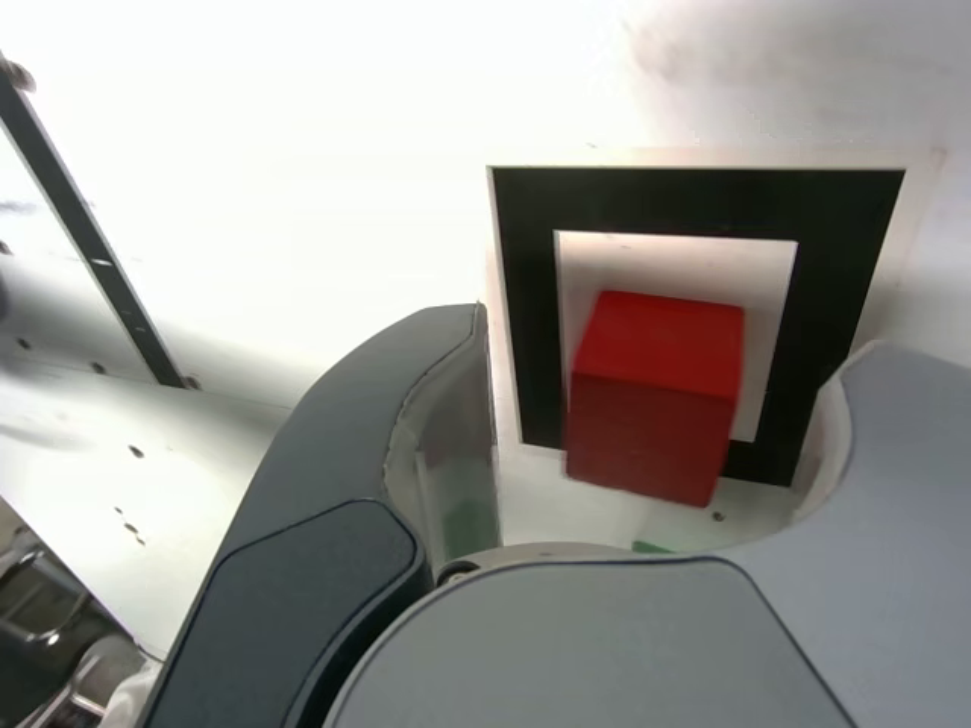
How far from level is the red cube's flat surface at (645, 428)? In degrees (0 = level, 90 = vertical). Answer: 1°
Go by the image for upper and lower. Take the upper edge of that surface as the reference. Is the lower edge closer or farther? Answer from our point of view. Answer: farther
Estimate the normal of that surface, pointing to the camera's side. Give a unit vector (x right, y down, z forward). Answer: (-0.34, 0.59, -0.73)
